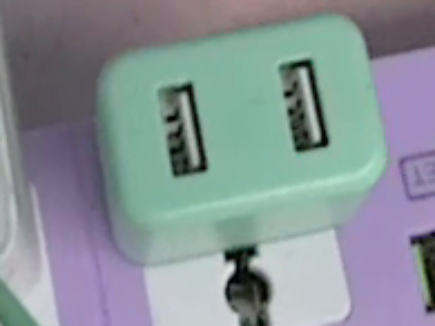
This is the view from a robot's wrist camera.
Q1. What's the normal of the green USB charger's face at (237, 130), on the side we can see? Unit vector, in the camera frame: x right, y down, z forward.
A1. [0.02, -0.10, -0.99]

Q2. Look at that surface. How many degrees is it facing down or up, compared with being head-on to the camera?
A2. Up by 7 deg.

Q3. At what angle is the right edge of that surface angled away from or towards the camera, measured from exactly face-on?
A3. Away from the camera by 2 deg.

